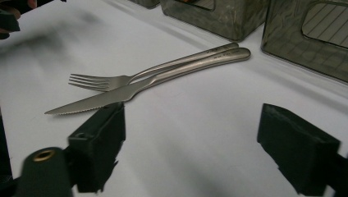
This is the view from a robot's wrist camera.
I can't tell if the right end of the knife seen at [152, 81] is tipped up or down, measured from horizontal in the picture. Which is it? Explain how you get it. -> Ends: right [249, 48]; left [47, 118]
Result: Up.
